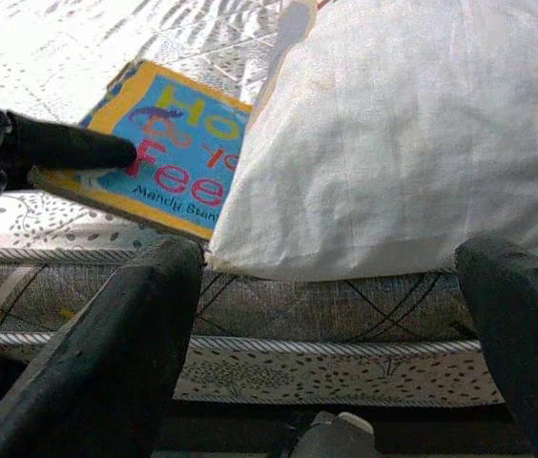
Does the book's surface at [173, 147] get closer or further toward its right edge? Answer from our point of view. Further.
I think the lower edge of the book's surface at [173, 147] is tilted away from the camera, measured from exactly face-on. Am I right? No.
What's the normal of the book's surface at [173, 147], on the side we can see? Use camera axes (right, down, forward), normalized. x=0.30, y=-0.51, z=-0.80
